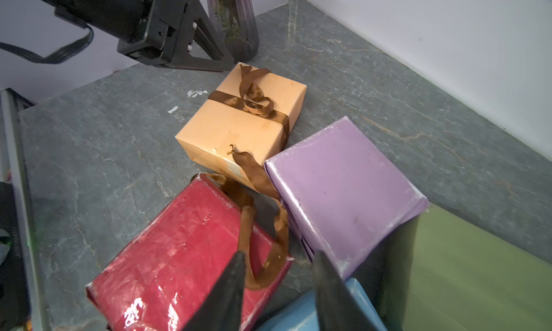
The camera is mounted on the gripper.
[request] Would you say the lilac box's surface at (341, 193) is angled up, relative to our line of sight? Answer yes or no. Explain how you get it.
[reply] Normal (right, down, forward): [0.04, -0.48, -0.88]
Result: Yes.
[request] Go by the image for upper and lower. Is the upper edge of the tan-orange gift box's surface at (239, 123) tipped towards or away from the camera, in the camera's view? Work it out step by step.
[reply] Normal (right, down, forward): [0.03, -0.45, -0.89]
Result: Away.
